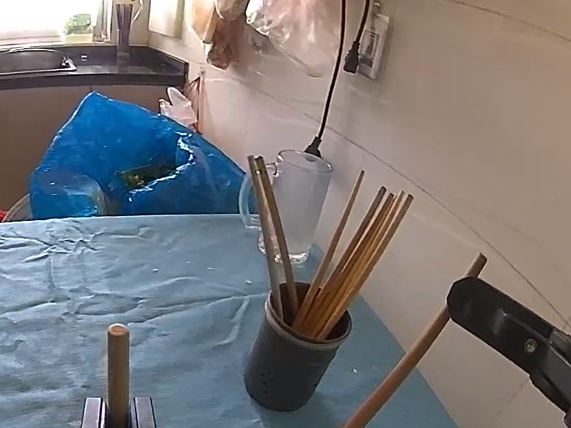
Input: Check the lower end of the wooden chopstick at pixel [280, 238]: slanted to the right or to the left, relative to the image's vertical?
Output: to the right
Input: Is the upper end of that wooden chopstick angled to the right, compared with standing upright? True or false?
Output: false
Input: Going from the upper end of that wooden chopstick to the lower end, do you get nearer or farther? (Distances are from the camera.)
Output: farther
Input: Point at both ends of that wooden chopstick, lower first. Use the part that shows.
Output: [297, 321] and [258, 155]
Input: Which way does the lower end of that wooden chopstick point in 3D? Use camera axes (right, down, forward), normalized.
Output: x=0.23, y=0.96, z=0.18
